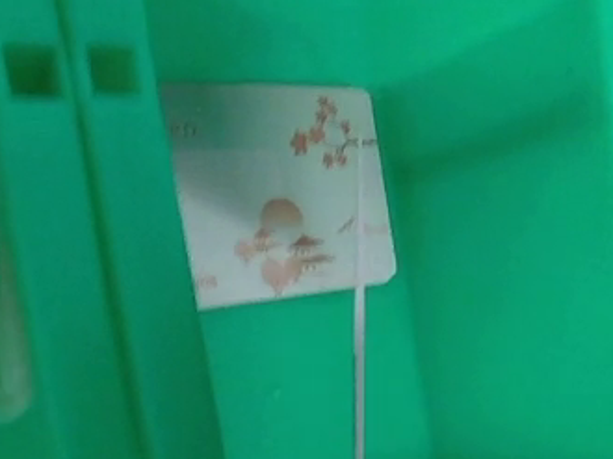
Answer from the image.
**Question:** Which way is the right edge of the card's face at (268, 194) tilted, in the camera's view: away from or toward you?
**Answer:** Away

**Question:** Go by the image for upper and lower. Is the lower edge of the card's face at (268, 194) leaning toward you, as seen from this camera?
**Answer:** Yes

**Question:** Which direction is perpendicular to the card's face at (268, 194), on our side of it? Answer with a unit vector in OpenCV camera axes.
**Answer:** [0.50, -0.17, -0.85]

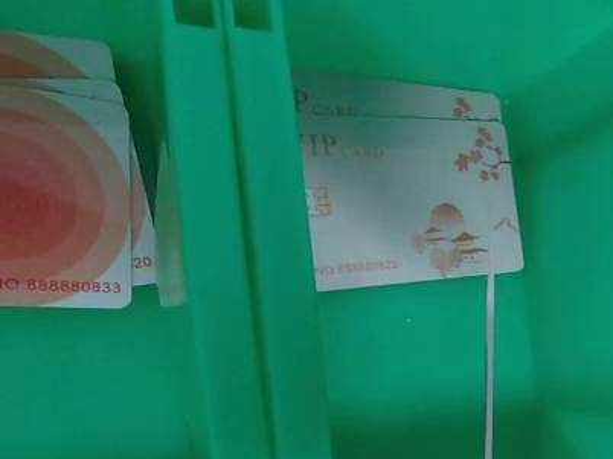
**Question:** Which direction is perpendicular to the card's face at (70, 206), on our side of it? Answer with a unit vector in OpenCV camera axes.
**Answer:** [0.18, -0.20, -0.96]

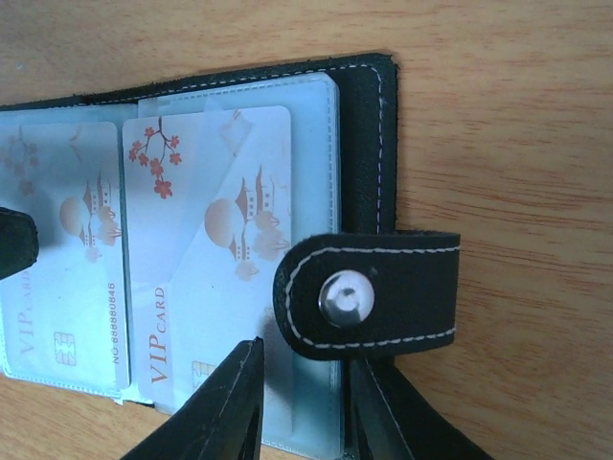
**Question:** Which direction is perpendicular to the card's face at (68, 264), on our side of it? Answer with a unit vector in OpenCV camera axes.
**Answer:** [-0.32, 0.13, -0.94]

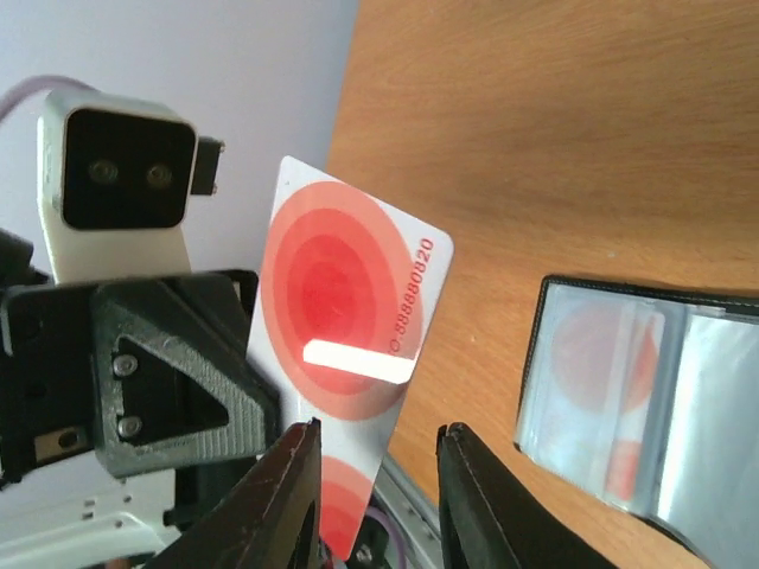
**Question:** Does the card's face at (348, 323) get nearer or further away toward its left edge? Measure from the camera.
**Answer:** Further away

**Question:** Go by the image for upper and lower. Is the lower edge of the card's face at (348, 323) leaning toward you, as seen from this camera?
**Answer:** No

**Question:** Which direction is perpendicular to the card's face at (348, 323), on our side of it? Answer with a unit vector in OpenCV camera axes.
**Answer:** [-0.66, 0.11, -0.74]

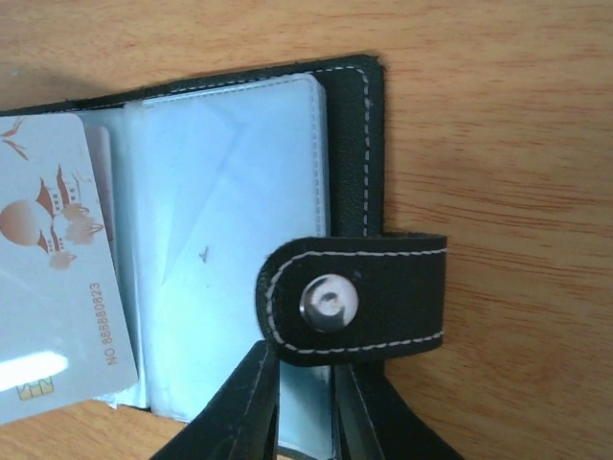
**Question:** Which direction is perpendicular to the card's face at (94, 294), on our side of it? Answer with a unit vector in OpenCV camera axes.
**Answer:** [0.20, 0.06, -0.98]

